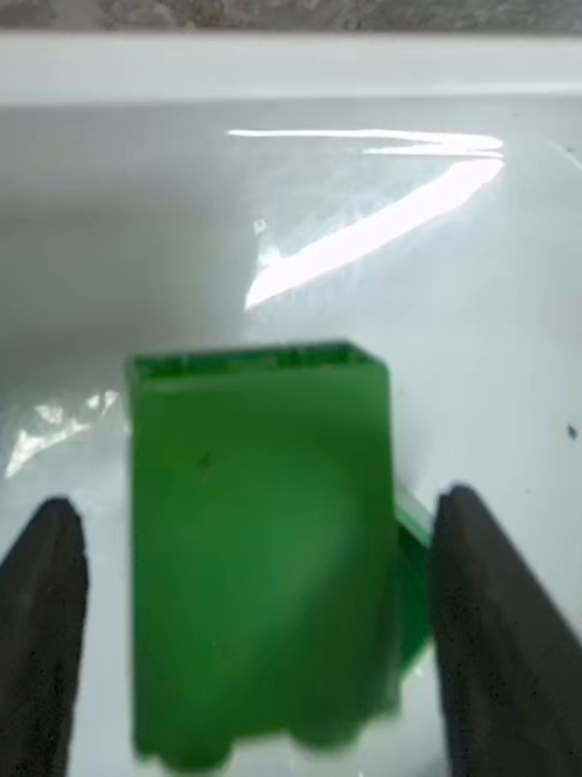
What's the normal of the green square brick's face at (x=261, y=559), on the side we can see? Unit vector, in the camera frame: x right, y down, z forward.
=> (0.18, 0.24, -0.95)
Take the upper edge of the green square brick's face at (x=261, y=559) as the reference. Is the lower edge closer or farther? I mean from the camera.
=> Farther
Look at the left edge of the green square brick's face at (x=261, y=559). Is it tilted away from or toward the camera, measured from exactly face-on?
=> Toward
